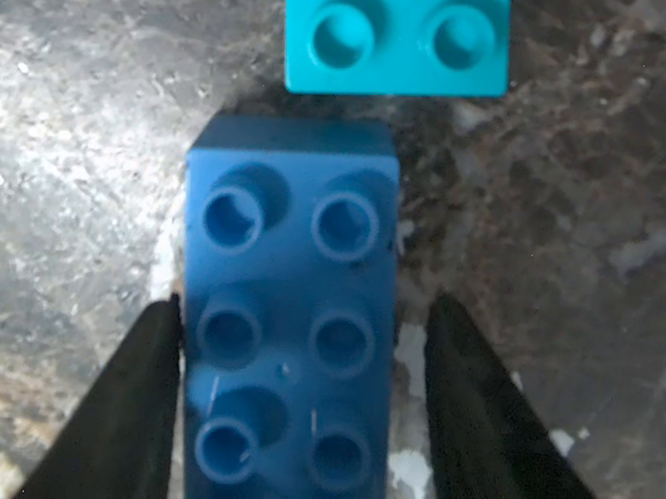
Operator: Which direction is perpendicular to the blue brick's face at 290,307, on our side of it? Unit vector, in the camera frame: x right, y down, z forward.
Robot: [0.04, 0.39, -0.92]
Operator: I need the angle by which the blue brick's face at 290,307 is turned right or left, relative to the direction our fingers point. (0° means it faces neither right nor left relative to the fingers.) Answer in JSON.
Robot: {"direction": "left", "degrees": 1}
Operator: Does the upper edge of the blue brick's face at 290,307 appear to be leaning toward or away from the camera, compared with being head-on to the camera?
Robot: Toward
